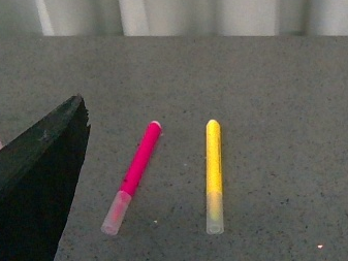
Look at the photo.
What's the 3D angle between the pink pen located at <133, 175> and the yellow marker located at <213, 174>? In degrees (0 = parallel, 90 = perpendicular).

14 degrees

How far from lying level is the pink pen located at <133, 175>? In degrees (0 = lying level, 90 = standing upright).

3 degrees

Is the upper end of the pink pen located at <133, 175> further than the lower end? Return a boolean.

true

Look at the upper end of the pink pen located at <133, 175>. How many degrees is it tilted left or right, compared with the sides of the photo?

right by 25 degrees

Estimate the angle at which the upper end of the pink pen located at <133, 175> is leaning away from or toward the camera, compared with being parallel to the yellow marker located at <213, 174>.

toward the camera by 3 degrees

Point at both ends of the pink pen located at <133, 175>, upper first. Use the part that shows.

<158, 122> and <106, 233>

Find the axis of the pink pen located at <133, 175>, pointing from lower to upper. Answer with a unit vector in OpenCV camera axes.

x=0.29, y=-0.71, z=0.65

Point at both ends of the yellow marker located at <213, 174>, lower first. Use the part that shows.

<215, 233> and <212, 120>

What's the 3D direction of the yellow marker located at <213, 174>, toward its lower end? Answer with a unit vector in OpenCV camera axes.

x=-0.05, y=0.74, z=-0.68

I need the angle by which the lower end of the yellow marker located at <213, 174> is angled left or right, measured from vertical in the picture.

right by 1 degree

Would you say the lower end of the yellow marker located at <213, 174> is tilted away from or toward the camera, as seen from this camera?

toward the camera

